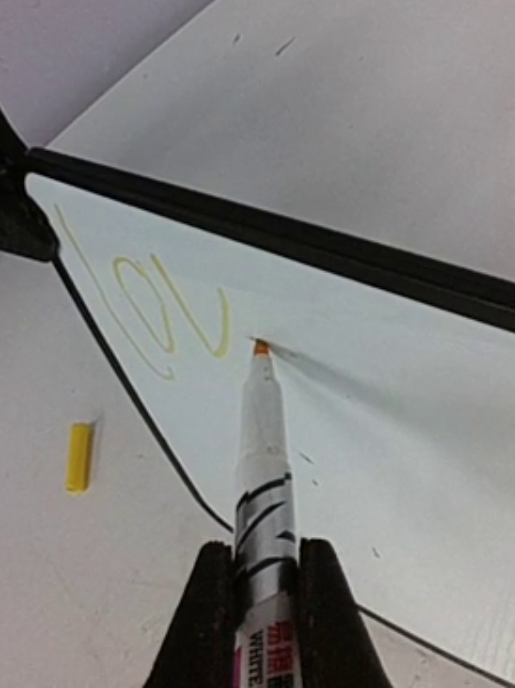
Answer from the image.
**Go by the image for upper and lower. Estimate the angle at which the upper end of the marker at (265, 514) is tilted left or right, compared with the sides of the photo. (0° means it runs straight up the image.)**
1° left

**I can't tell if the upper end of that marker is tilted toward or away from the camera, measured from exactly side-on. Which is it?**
away

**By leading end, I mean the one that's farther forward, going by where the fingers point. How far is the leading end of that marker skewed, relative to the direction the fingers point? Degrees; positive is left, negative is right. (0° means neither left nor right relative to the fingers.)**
1

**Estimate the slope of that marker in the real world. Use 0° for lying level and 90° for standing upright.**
26°

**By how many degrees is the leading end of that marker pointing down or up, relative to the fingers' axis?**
5° down

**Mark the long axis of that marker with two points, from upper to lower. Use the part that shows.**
(262, 341) and (268, 687)

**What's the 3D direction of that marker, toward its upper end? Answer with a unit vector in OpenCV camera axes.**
x=0.00, y=-0.51, z=0.86

